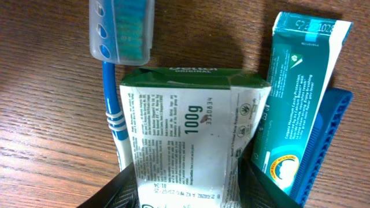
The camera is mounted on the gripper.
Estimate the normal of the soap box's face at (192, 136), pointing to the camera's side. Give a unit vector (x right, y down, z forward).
[0.03, 0.34, -0.94]

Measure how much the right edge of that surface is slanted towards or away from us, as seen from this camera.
4° away.

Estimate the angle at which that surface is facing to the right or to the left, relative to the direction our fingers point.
2° right.

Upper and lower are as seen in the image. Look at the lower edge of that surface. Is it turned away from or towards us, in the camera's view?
Away.

